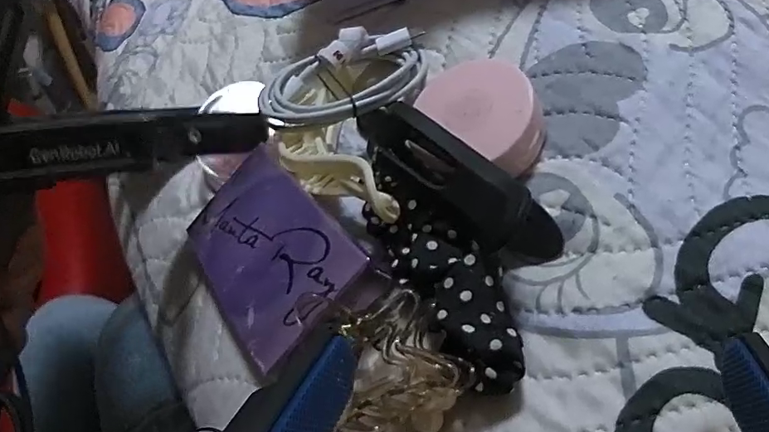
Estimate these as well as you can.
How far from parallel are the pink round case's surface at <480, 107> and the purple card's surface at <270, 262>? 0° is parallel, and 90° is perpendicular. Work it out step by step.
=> Normal (right, down, forward): [-0.47, -0.41, -0.78]
Other normal: [-0.51, -0.39, -0.77]
Result: 2 deg
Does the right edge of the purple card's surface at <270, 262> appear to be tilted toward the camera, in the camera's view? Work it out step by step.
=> Normal (right, down, forward): [-0.51, -0.39, -0.77]
Result: yes
